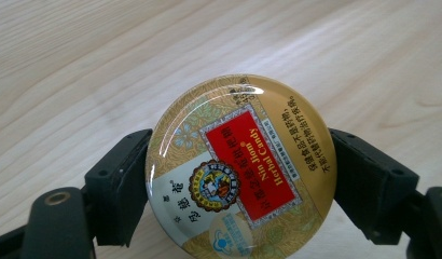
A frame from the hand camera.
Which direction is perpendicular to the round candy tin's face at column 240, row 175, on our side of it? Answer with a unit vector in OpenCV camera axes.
(0.08, -0.02, -1.00)
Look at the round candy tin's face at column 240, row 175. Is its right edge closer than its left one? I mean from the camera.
no
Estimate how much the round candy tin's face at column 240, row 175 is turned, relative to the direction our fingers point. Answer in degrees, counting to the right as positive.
3
